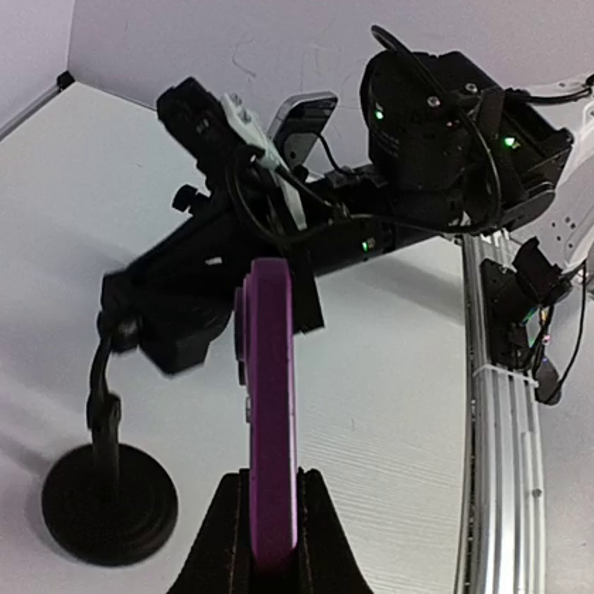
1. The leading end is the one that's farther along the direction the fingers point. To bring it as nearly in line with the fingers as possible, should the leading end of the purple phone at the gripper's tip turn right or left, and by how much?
Turn it right by 2°.
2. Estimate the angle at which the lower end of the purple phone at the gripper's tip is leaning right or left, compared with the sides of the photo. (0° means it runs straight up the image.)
Right by 2°.
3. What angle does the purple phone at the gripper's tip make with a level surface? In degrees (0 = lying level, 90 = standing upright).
10°.
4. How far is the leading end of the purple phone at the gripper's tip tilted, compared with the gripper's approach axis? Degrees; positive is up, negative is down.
32
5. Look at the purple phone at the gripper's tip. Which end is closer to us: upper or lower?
Lower.
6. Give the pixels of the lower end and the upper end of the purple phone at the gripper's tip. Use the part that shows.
[275, 573] and [266, 259]
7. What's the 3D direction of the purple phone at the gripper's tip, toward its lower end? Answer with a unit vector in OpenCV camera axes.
[0.05, 0.89, -0.44]
